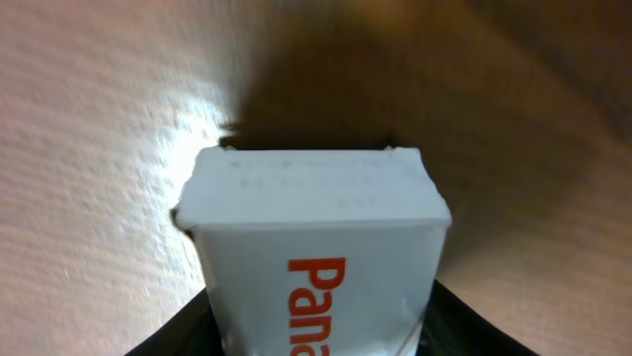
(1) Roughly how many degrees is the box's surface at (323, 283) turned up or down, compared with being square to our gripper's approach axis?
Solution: down by 1 degree
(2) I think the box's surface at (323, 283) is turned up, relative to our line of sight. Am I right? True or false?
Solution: false
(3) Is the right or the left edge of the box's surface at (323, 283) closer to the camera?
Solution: left
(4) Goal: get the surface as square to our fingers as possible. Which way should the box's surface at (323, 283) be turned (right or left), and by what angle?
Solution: turn it left by 5 degrees
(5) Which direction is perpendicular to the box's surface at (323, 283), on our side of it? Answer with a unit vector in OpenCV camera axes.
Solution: [0.08, 0.44, -0.89]
